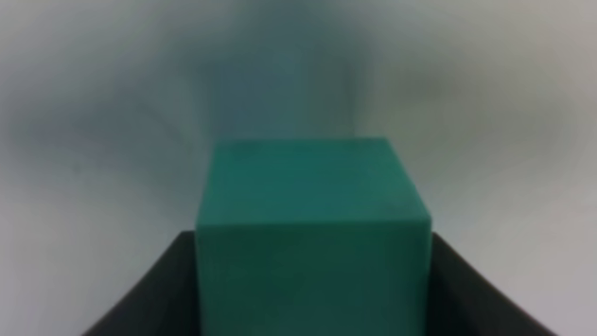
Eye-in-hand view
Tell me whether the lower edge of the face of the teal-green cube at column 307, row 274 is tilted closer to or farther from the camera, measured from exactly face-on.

Farther from the camera.

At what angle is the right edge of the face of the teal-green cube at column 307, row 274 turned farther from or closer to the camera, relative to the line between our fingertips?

Farther from the camera by 8 degrees.

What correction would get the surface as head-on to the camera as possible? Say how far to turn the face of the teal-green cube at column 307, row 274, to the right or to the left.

Turn it to the left by 10 degrees.

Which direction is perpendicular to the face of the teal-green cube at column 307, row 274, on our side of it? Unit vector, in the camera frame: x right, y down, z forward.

x=0.15, y=0.26, z=-0.95

